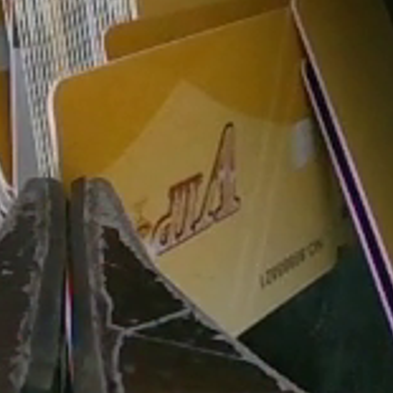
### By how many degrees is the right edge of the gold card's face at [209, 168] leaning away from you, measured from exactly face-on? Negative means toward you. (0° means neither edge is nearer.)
49

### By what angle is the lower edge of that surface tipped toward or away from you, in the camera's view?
3 deg toward me

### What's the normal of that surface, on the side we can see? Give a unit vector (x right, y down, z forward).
(0.74, -0.02, -0.67)

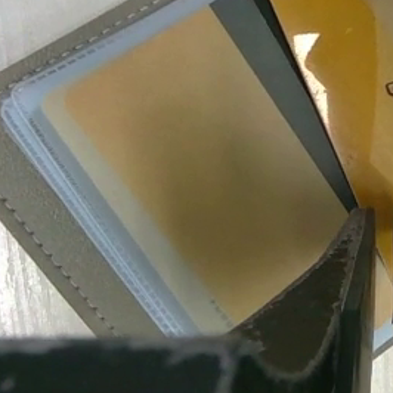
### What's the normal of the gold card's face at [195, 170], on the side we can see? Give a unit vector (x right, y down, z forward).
(0.07, 0.21, -0.97)

